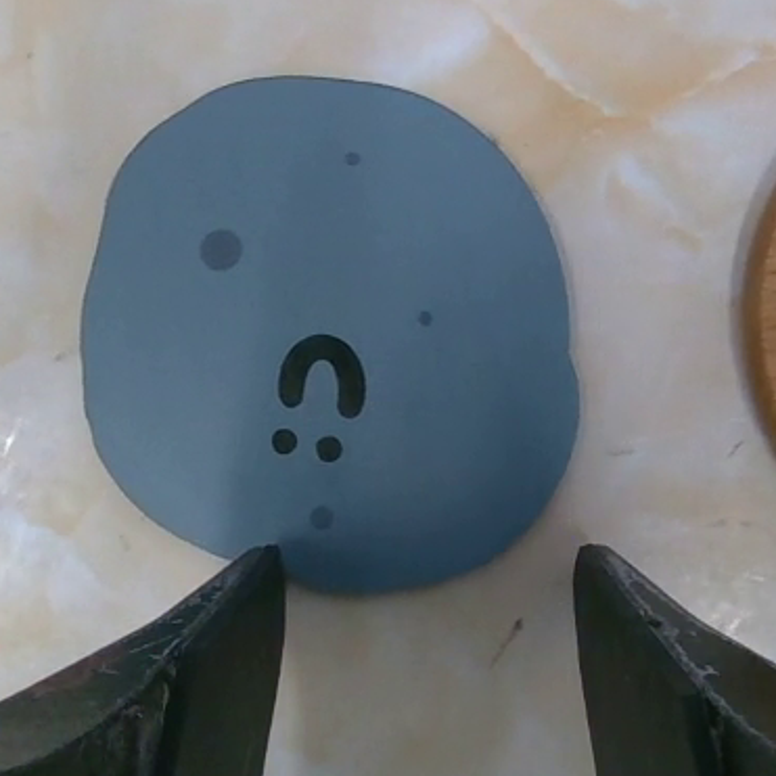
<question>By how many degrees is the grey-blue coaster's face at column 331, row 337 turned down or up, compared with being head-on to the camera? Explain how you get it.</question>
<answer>Normal (right, down, forward): (-0.09, -0.07, -0.99)
Result: Up by 7°</answer>
